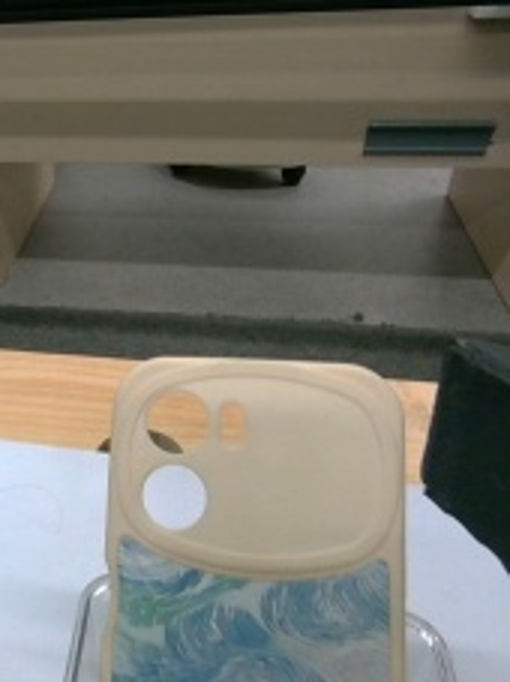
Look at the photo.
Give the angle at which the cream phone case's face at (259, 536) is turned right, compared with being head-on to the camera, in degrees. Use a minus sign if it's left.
3

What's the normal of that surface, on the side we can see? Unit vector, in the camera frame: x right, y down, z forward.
(0.06, -0.15, -0.99)

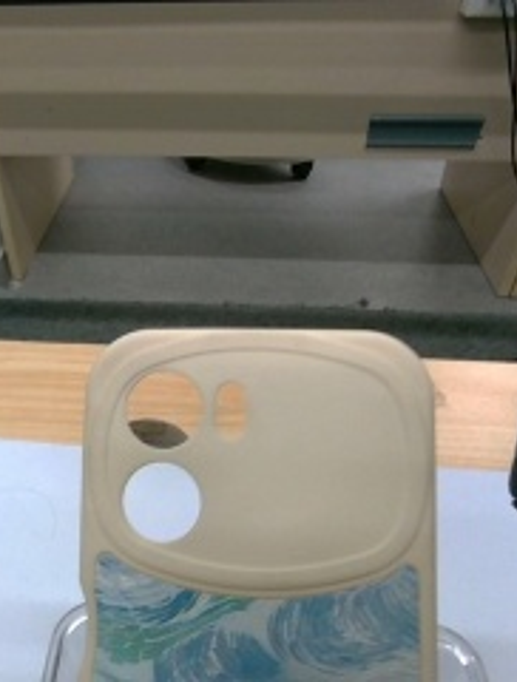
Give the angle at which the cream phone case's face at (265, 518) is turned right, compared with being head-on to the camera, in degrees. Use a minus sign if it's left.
3

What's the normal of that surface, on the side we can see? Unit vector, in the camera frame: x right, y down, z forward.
(0.04, -0.13, -0.99)

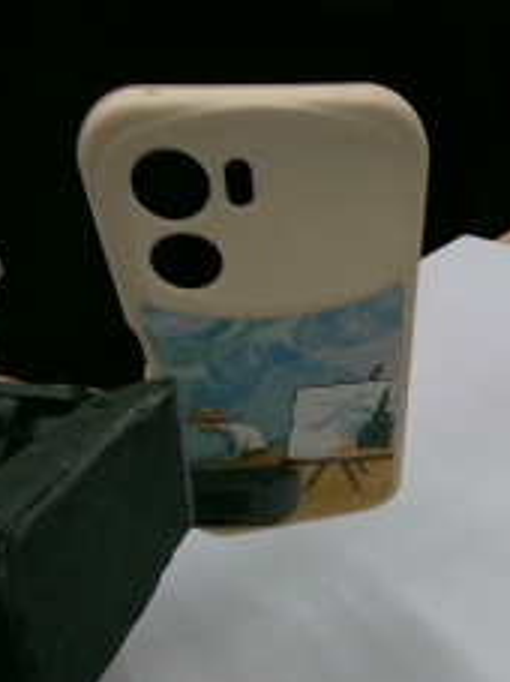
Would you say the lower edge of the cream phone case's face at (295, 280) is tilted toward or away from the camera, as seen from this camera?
Away from the camera.

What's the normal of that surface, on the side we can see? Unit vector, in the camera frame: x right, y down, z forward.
(0.00, 0.63, -0.78)

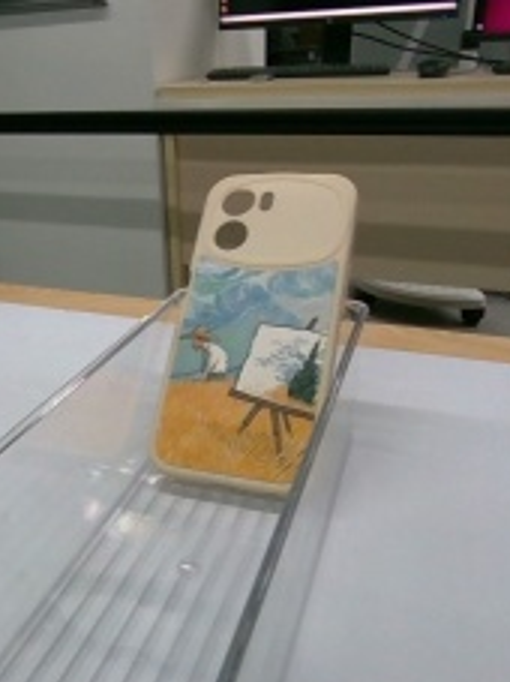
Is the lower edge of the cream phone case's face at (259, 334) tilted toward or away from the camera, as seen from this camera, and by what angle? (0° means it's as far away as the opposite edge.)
25 deg toward the camera.

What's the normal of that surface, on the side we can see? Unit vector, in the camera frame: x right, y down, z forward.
(-0.19, -0.41, -0.89)

